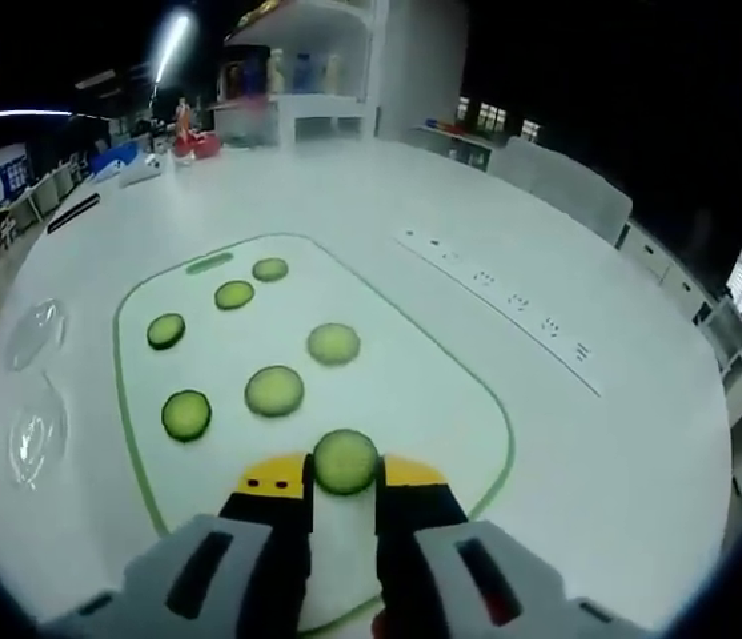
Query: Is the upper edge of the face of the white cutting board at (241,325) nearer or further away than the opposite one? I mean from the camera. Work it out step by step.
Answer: Normal (right, down, forward): [0.13, -0.71, -0.70]
Result: further away
